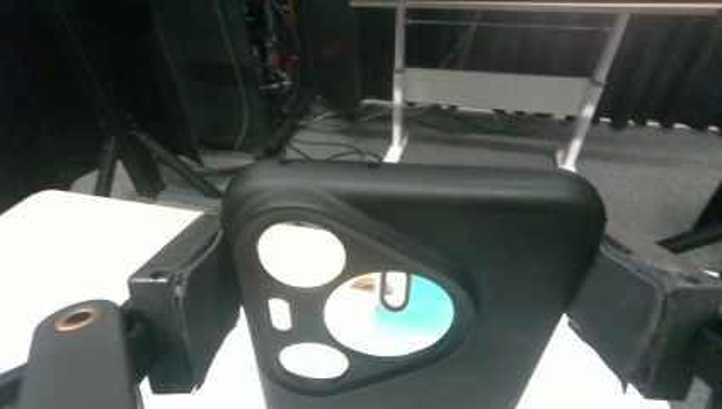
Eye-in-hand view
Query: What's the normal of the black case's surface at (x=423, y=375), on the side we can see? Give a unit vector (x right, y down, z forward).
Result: x=-0.04, y=0.42, z=-0.91
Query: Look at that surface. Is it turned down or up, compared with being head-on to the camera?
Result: Down
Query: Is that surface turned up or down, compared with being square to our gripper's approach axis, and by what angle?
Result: 7° down
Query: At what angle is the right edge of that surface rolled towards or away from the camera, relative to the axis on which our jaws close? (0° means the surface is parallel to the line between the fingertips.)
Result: 2° towards
